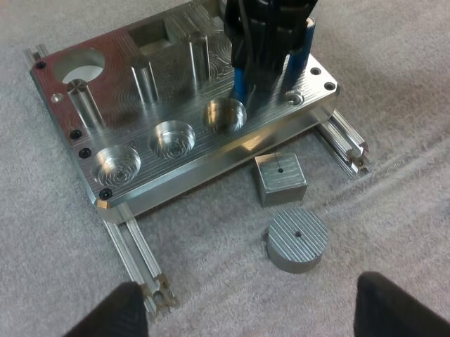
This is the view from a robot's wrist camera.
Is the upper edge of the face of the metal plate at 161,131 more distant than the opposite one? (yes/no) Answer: yes
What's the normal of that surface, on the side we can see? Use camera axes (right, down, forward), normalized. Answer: x=-0.01, y=-0.51, z=-0.86
